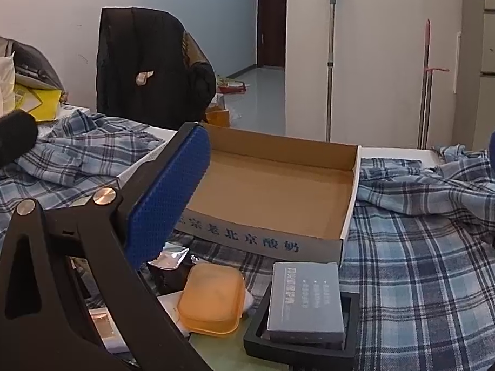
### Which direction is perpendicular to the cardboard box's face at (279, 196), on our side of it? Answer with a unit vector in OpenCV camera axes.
[-0.06, -0.82, -0.57]

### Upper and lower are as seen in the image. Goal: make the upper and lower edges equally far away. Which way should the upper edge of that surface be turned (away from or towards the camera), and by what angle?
turn it towards the camera by 53 degrees

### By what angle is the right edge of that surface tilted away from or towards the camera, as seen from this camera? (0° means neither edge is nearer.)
towards the camera by 3 degrees

